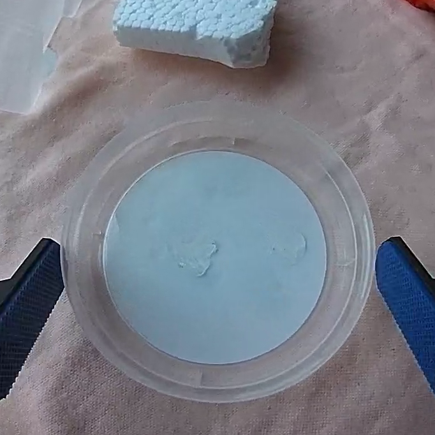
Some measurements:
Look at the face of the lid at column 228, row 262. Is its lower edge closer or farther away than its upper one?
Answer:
Closer
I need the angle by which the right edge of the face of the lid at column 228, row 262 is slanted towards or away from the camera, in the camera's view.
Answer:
Away by 3 deg
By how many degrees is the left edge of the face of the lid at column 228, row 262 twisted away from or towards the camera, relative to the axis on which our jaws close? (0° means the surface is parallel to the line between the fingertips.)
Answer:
Towards by 1 deg
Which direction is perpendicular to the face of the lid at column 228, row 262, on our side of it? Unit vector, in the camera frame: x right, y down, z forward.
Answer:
x=0.03, y=-0.28, z=-0.96
